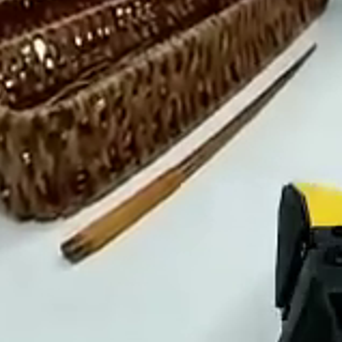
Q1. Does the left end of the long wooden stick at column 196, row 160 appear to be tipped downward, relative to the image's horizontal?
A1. yes

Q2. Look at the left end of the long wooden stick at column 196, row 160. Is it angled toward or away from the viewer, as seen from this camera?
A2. toward the viewer

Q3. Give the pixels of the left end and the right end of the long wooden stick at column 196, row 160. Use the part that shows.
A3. column 64, row 256 and column 314, row 47

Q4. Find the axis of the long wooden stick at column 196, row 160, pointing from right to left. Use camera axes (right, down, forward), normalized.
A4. (-0.61, 0.48, -0.63)

